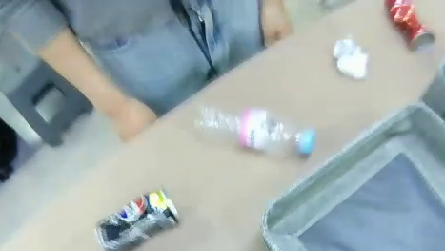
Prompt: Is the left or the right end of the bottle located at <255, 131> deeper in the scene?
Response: left

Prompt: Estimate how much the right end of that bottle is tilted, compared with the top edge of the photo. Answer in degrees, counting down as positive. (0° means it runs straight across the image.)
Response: 14

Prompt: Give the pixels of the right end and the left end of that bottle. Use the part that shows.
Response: <313, 146> and <197, 118>

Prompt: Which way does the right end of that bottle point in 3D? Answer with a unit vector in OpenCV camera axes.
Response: [0.95, 0.21, -0.25]

